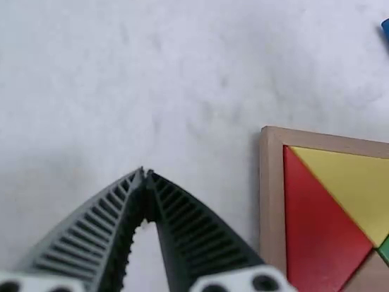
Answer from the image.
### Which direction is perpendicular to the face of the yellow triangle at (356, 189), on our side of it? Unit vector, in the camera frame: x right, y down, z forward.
[0.33, -0.16, -0.93]

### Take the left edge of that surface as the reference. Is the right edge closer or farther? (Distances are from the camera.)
Farther

